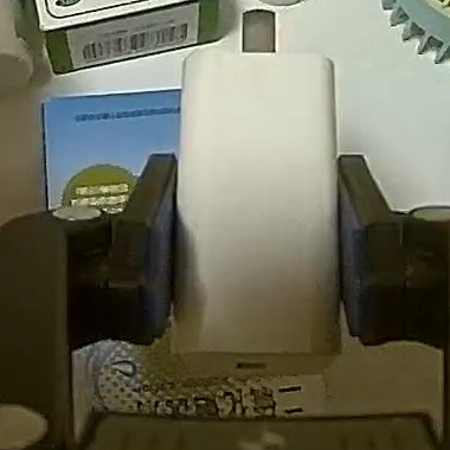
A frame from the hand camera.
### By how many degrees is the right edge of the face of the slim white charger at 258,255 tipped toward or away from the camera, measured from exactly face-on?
toward by 1 degree

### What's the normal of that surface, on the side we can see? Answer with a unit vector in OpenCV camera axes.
(-0.06, -0.16, -0.98)

